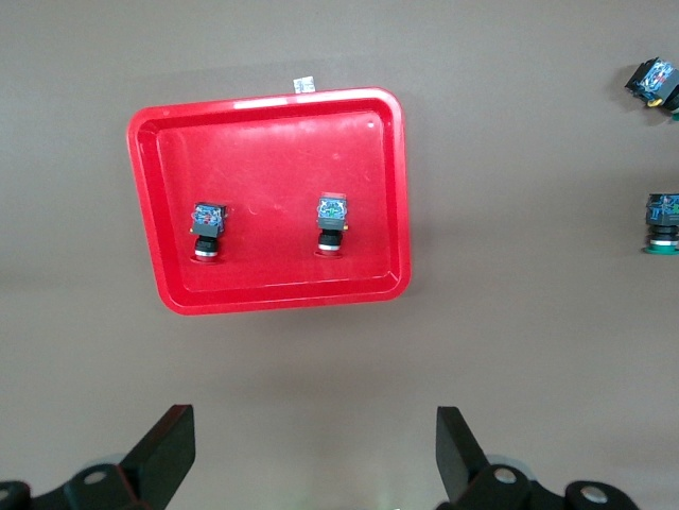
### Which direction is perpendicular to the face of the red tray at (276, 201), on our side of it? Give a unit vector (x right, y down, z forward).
(-0.01, 0.24, -0.97)

